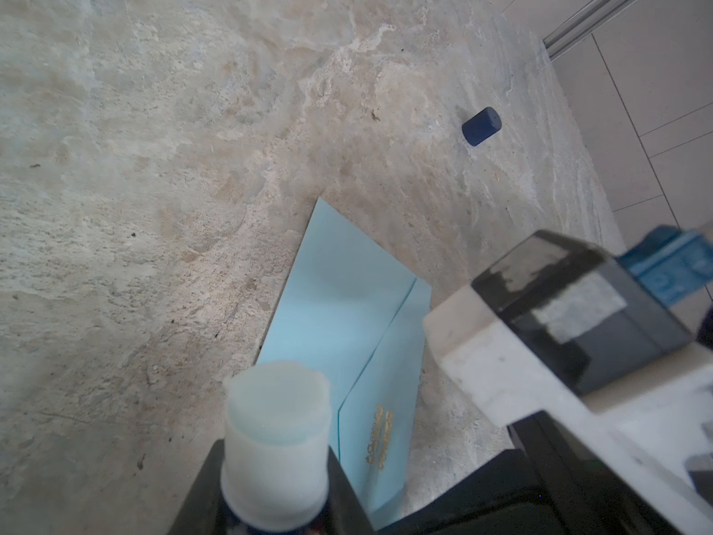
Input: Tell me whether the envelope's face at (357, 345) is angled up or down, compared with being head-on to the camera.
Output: up
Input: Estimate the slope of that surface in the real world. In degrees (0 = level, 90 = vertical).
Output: 0°
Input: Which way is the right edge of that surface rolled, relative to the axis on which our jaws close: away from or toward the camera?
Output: away from the camera
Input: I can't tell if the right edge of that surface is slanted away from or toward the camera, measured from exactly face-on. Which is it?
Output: away from the camera
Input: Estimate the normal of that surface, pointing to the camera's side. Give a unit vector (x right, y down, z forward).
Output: x=0.67, y=-0.30, z=-0.68
